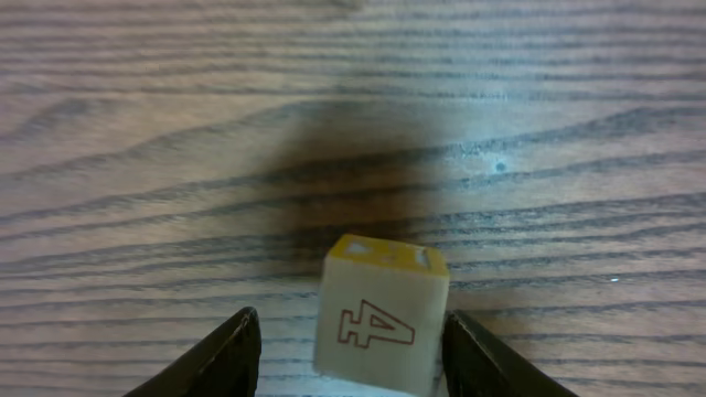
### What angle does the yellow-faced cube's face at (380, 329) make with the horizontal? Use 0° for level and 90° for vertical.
7°

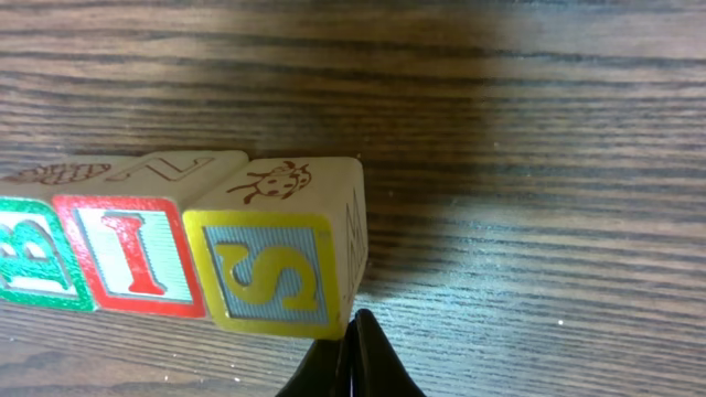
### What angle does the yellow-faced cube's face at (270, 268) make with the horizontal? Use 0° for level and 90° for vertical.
4°

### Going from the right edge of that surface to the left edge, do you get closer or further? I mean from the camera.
Further

